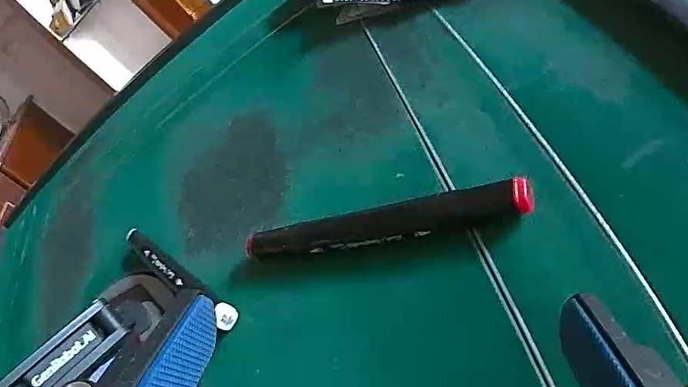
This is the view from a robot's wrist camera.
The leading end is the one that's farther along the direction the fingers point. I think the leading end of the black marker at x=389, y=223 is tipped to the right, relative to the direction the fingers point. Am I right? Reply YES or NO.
NO
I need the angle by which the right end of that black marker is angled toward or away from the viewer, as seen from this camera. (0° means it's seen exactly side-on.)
30 degrees toward
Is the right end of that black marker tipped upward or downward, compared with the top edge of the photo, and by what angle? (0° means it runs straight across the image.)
11 degrees up
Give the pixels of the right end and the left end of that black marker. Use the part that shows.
x=532, y=193 and x=245, y=249
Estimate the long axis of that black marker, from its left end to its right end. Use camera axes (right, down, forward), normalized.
[0.83, -0.20, -0.53]
